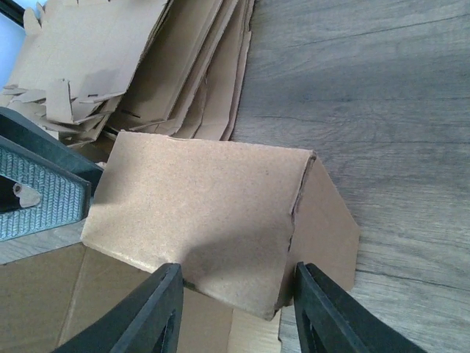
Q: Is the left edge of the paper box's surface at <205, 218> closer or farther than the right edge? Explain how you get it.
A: Normal (right, down, forward): x=-0.43, y=-0.28, z=-0.86
Result: Farther
